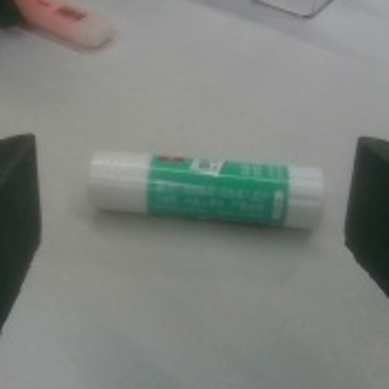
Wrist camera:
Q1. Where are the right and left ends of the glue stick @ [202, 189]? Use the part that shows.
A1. [322, 202] and [89, 177]

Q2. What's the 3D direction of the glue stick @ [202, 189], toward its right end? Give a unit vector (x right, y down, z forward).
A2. (0.99, 0.11, -0.03)

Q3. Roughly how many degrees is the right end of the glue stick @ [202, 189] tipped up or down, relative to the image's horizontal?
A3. 6° down.

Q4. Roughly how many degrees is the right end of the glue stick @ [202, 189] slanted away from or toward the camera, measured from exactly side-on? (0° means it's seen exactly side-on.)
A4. 1° toward.

